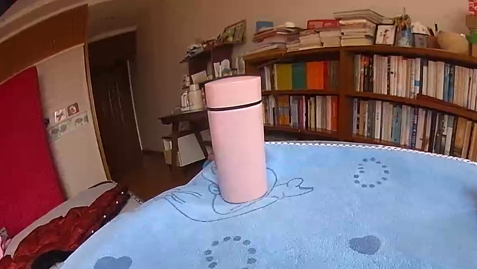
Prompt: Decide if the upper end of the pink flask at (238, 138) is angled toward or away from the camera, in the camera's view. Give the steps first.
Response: Ends: upper (232, 76); lower (246, 202)
Axis, lower to upper (right, down, forward): [-0.12, -0.95, -0.30]
Result: Toward.

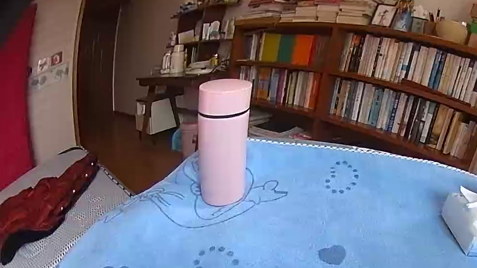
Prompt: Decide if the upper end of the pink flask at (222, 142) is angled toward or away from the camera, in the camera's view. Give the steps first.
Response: Ends: upper (226, 78); lower (223, 206)
Axis, lower to upper (right, down, forward): [0.01, -0.92, -0.40]
Result: Toward.

